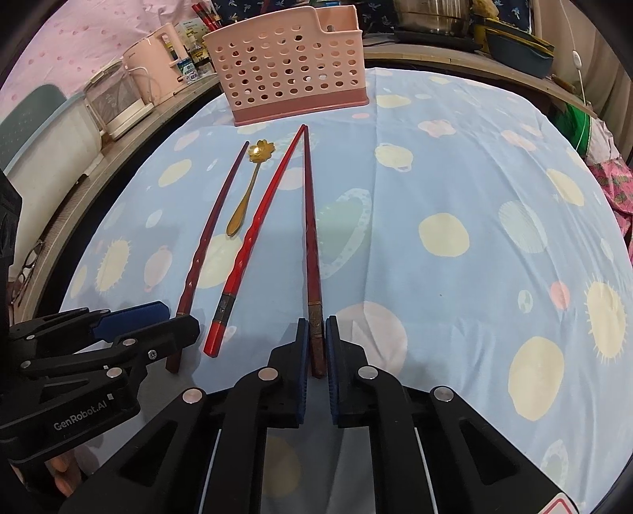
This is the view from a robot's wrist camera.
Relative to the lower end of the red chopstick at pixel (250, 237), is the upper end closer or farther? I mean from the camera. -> Farther.
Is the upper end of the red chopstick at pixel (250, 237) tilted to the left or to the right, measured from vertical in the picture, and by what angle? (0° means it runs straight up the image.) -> 22° to the right.
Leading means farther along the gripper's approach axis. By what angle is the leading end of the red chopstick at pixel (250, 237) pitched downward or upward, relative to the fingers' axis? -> 46° upward.
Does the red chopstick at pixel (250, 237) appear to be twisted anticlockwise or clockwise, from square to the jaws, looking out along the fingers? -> Clockwise.
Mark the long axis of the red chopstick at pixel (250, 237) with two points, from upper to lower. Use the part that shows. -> (304, 124) and (209, 356)
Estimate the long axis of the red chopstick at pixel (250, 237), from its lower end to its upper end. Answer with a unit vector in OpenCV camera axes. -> (0.19, -0.84, 0.51)
